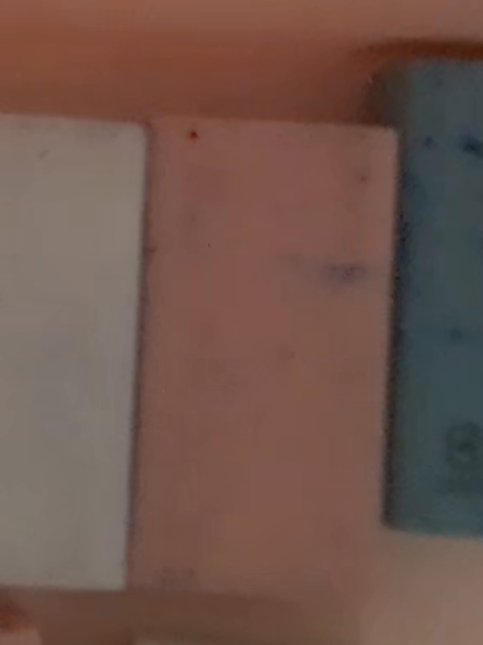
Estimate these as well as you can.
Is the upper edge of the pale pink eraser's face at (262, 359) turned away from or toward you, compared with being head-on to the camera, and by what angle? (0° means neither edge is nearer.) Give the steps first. Normal (right, down, forward): (0.29, 0.07, -0.95)
Result: 6° toward.
